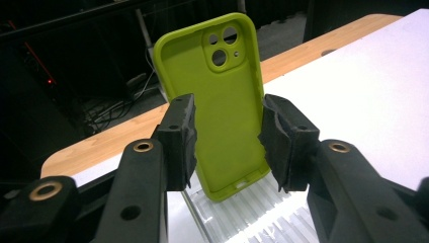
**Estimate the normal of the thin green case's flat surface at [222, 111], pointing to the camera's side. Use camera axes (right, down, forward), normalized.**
x=0.42, y=0.36, z=-0.83

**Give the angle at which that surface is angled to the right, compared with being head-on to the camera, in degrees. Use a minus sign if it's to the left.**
28

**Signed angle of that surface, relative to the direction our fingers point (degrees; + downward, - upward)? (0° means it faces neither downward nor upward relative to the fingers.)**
6

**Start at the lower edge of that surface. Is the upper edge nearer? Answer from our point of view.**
yes

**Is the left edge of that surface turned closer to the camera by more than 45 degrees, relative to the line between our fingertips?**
no

